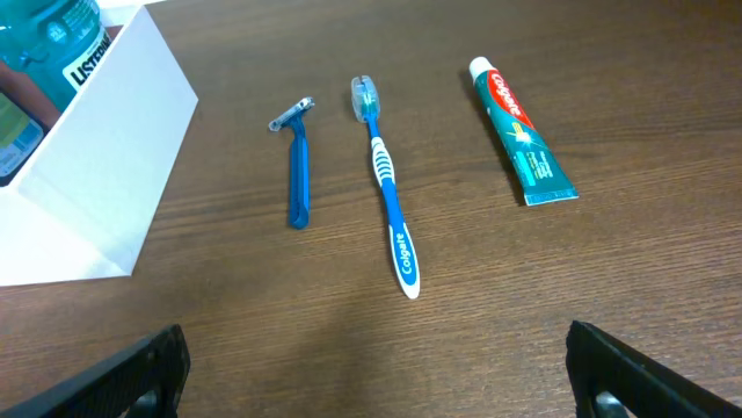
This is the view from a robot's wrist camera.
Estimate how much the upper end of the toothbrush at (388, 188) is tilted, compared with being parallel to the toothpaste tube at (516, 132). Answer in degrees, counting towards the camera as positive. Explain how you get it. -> Ends: upper (360, 76); lower (414, 298)
Axis, lower to upper (right, down, forward): x=-0.16, y=-0.79, z=0.59
Other ends: upper (475, 58); lower (556, 207)
Other axis, lower to upper: x=-0.18, y=-0.82, z=0.54
Result: -4
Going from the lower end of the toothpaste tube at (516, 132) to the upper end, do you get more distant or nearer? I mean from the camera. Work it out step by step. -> Ends: upper (475, 58); lower (556, 207)
Axis, lower to upper (right, down, forward): x=-0.18, y=-0.82, z=0.54
Result: more distant
